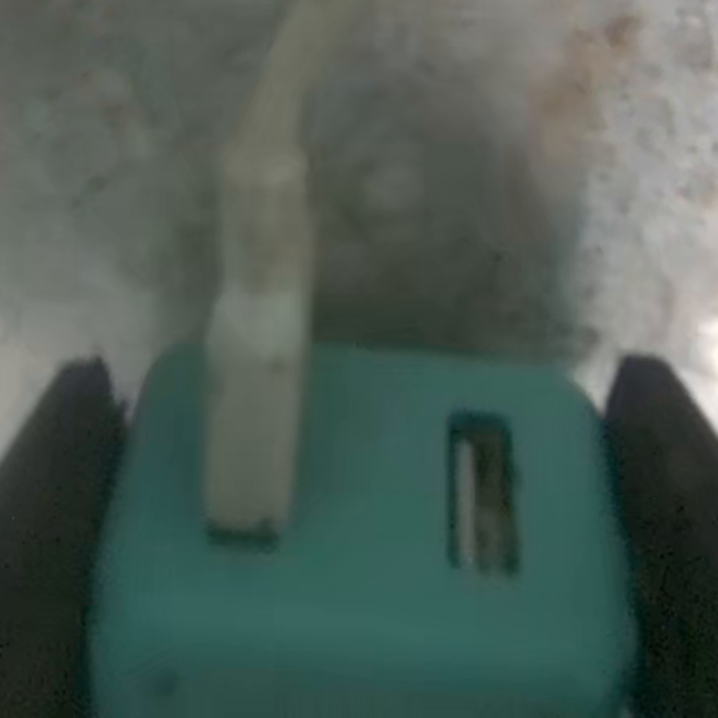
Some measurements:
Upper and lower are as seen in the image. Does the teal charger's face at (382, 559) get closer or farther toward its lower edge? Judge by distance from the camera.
Closer
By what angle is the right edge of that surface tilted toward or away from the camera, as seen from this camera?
6 deg away
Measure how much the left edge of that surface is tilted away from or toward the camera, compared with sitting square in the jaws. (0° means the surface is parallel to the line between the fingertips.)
5 deg toward
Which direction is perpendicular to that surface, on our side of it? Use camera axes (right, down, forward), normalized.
x=0.08, y=-0.59, z=-0.81
